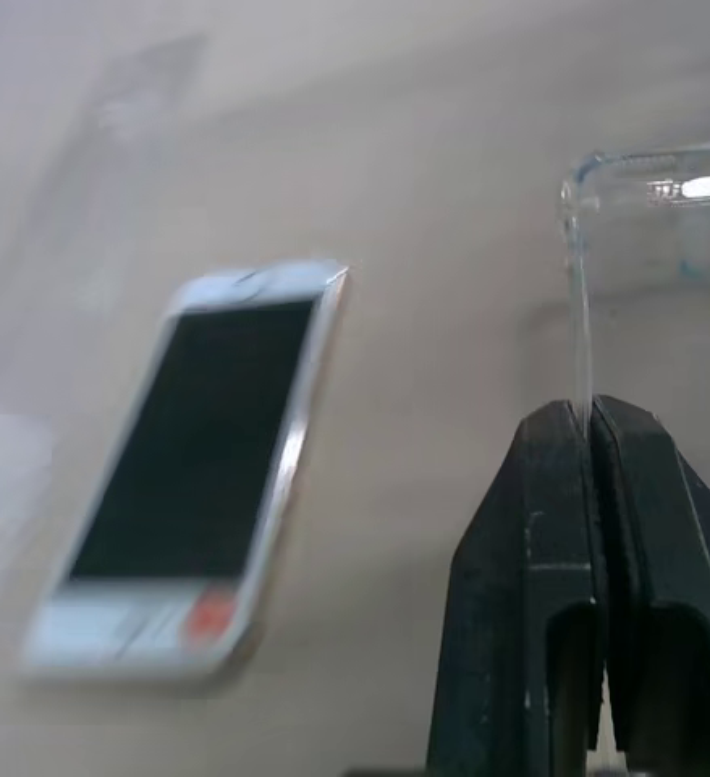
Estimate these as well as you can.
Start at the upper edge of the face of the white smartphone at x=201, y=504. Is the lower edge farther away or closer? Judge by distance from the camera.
closer

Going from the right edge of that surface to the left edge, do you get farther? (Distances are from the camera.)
yes

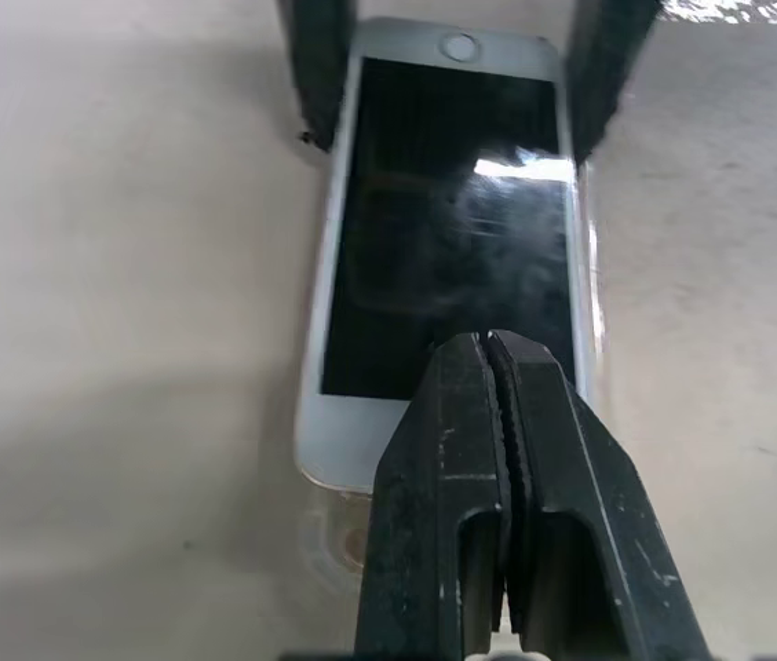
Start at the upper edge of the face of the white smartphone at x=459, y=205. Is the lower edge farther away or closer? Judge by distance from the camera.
closer

